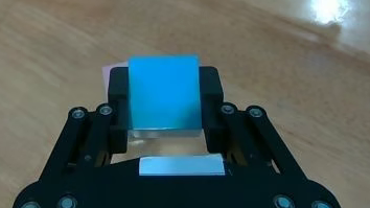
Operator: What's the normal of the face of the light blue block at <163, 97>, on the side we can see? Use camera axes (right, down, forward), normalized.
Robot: [0.01, -0.28, -0.96]
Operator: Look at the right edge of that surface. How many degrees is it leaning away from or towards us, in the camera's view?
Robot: 2 degrees towards
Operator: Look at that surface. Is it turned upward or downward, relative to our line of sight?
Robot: Up
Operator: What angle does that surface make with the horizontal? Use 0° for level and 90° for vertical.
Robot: 3 degrees
